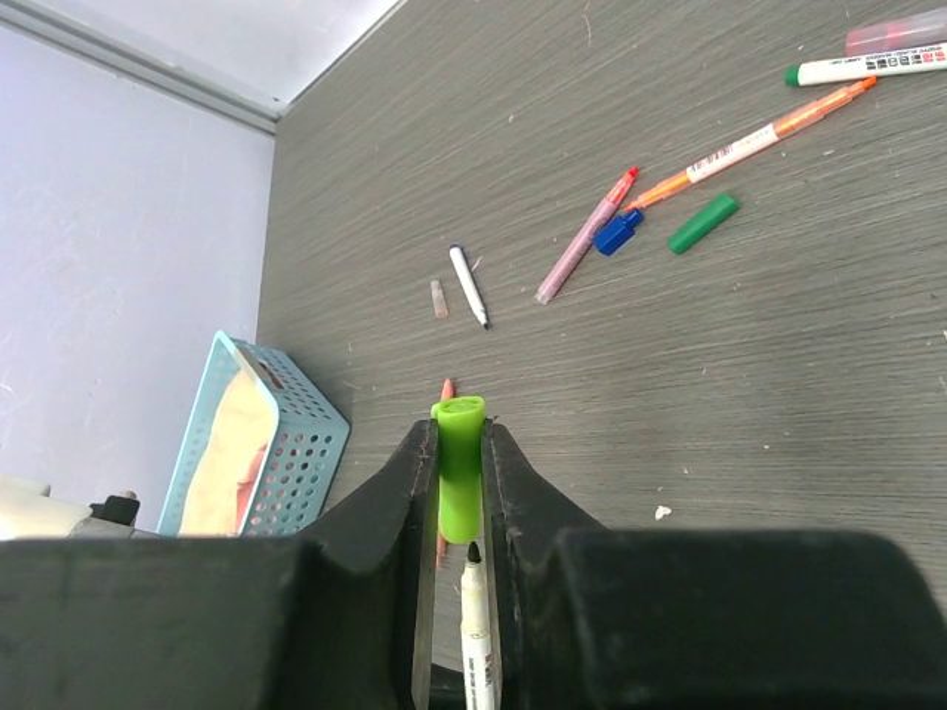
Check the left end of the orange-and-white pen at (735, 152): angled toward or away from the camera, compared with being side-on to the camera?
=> away
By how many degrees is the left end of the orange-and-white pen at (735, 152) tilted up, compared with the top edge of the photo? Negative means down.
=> -28
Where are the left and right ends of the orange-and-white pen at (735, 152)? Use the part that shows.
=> (622, 212) and (875, 79)
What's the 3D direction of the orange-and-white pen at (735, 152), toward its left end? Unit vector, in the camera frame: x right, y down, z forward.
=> x=-0.68, y=0.28, z=0.67
